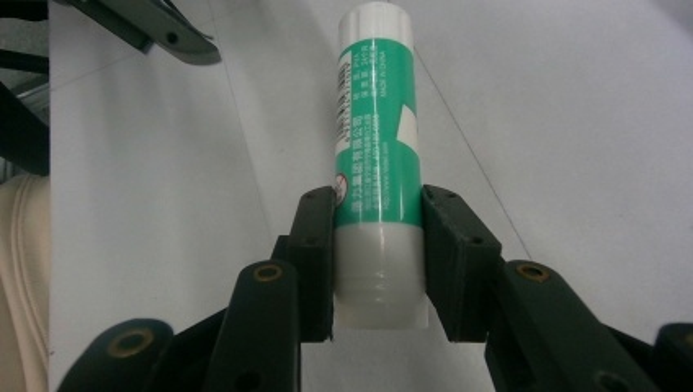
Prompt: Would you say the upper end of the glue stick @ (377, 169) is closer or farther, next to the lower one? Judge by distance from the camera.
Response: Farther.

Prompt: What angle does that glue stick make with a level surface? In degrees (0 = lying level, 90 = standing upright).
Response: 3 degrees.

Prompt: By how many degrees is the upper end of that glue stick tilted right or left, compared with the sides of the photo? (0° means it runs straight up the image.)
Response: Left by 2 degrees.

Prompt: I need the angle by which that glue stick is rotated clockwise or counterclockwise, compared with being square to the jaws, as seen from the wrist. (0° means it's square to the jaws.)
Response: Counterclockwise by 1 degree.

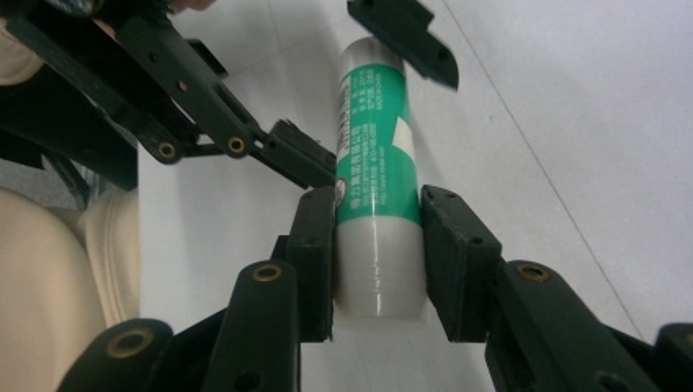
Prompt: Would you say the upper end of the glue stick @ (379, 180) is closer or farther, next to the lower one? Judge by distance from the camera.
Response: Farther.

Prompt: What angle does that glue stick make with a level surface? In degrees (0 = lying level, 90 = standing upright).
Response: 7 degrees.

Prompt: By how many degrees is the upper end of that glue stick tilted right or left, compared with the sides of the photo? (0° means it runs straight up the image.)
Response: Left by 3 degrees.

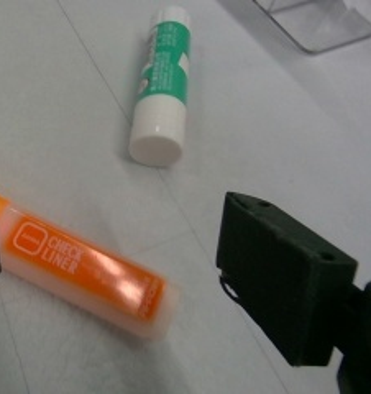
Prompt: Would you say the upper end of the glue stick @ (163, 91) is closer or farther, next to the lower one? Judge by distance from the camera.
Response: Farther.

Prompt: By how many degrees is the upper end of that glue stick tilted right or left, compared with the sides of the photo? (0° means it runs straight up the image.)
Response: Right by 7 degrees.

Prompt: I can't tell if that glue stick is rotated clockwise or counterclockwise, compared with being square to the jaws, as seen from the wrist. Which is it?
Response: Clockwise.

